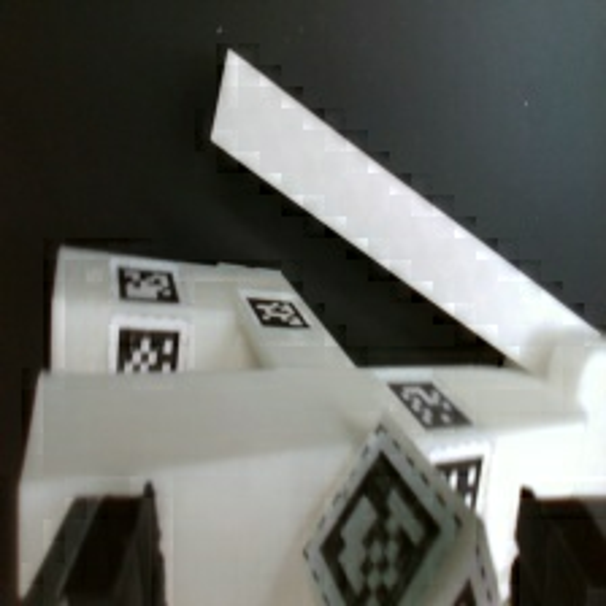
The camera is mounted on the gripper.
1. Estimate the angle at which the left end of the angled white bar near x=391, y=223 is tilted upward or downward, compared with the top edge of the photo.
up by 37°
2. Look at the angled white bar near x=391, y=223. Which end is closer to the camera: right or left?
left
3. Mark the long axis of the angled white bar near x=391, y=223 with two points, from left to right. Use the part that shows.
x=220, y=96 and x=586, y=368
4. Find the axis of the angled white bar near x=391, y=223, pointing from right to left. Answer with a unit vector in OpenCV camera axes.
(-0.92, -0.36, -0.14)
